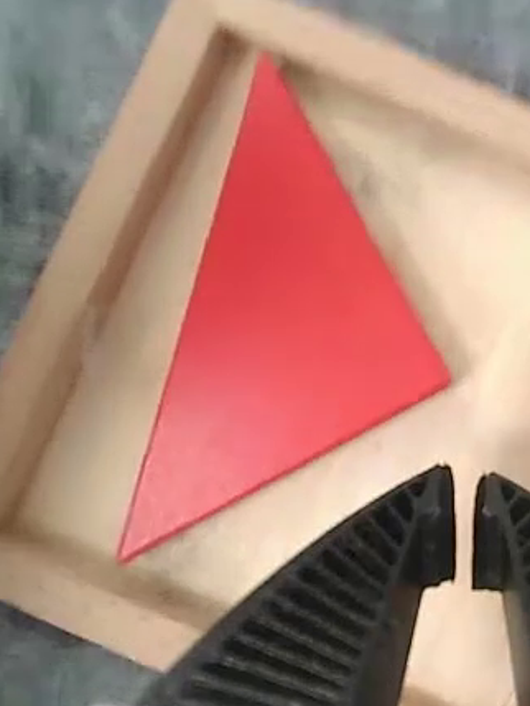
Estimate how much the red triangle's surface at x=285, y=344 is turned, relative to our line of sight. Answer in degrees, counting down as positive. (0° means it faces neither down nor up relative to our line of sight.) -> -3
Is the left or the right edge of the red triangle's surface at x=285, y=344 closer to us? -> the right edge
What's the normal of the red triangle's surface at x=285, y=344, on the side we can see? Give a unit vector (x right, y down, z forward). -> [-0.31, -0.03, -0.95]
